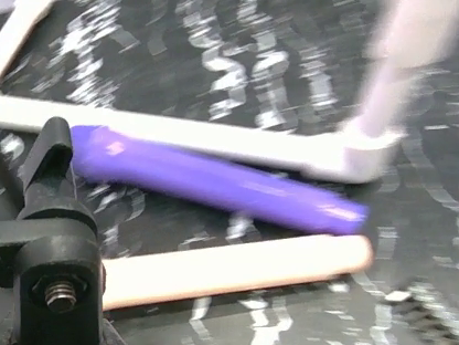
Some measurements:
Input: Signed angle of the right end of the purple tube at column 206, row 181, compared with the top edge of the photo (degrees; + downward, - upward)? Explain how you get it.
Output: Ends: right column 362, row 226; left column 68, row 142
Result: 16
